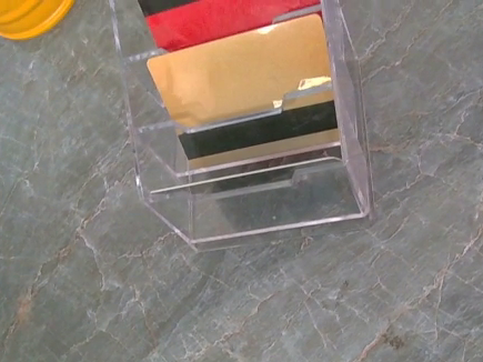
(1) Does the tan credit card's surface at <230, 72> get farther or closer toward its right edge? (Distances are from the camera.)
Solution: Closer.
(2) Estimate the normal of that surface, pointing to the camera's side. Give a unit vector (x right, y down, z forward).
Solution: x=-0.44, y=0.06, z=-0.90
